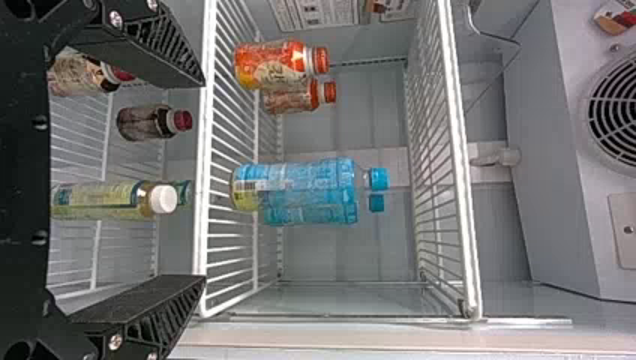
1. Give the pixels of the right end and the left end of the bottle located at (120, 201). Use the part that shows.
(177, 199) and (51, 203)
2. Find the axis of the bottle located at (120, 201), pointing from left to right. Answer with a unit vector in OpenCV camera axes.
[1.00, -0.04, -0.05]
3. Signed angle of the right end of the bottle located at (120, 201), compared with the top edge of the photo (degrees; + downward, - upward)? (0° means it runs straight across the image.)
-2
